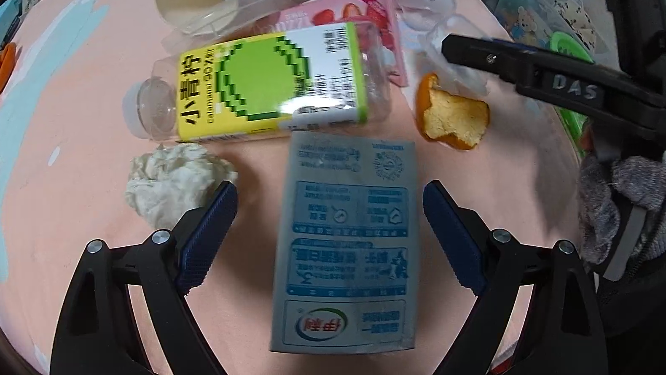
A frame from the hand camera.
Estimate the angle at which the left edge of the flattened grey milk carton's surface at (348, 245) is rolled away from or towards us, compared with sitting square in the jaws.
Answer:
Towards by 5°.
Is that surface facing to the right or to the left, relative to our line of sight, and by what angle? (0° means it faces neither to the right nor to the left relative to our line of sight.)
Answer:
Right by 10°.
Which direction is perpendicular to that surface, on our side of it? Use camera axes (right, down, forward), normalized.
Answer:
(0.12, -0.24, -0.96)
